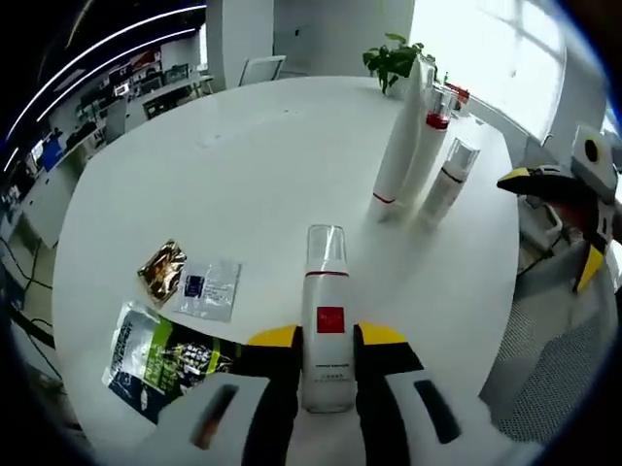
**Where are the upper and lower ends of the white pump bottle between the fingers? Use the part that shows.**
(322, 225) and (332, 412)

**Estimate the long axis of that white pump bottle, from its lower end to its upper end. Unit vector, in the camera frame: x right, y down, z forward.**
[-0.01, -0.77, 0.63]

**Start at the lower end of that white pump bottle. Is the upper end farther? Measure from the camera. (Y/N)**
Y

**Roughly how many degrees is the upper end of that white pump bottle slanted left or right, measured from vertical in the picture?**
Left by 3°

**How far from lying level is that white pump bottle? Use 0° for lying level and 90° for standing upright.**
0°

